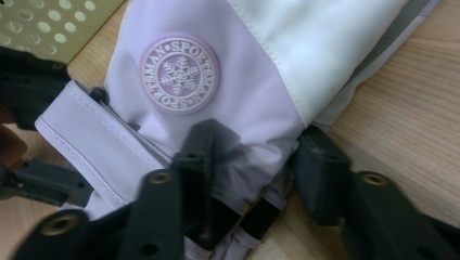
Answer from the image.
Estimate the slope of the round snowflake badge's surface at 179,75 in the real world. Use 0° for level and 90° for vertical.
43°
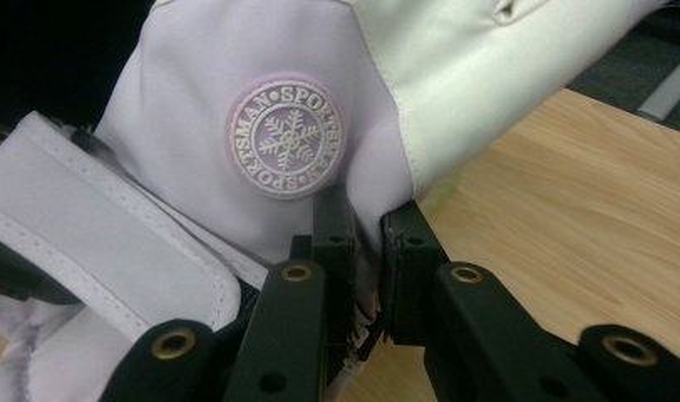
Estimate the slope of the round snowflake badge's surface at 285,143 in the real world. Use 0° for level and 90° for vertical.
56°
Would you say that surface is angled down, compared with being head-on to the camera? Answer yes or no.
yes
